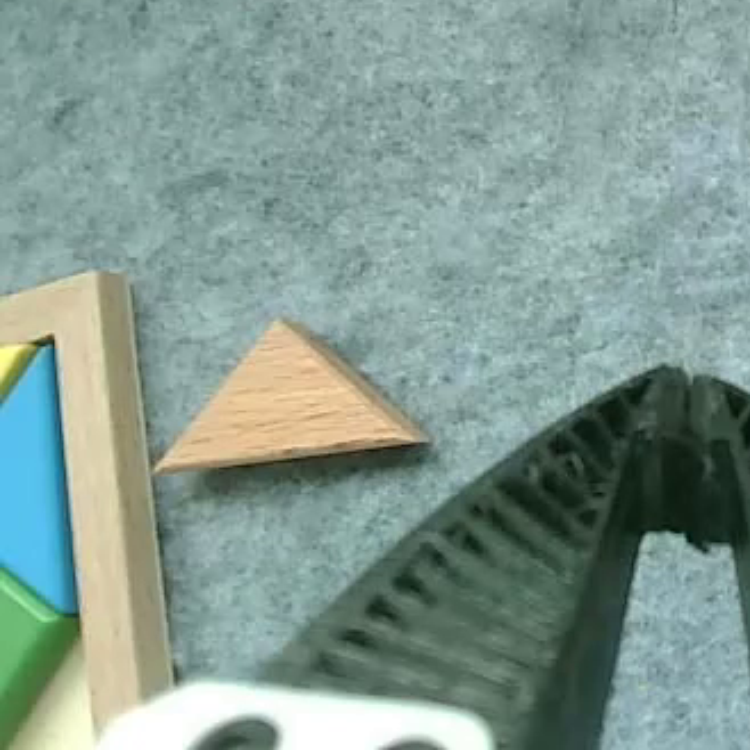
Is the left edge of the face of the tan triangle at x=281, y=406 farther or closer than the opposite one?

Farther.

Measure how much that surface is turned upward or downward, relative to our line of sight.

4° upward.

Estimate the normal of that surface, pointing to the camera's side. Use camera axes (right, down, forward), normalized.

[-0.45, -0.08, -0.89]

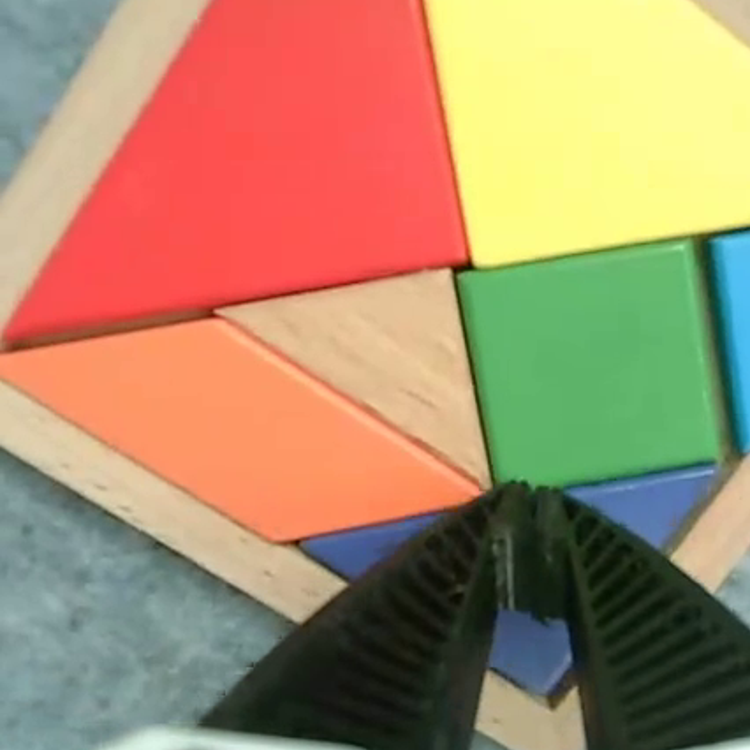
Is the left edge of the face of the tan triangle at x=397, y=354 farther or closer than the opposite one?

Farther.

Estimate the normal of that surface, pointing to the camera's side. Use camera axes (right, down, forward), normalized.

[-0.19, 0.20, -0.96]

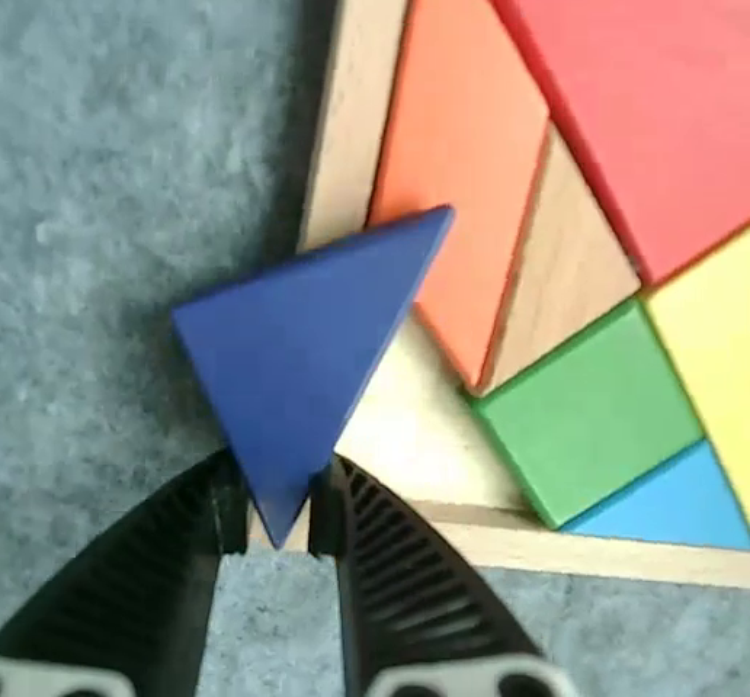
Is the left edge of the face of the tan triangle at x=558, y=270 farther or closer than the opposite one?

Closer.

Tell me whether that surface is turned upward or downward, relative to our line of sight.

Downward.

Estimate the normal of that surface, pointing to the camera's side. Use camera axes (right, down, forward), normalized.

[0.26, 0.30, -0.92]

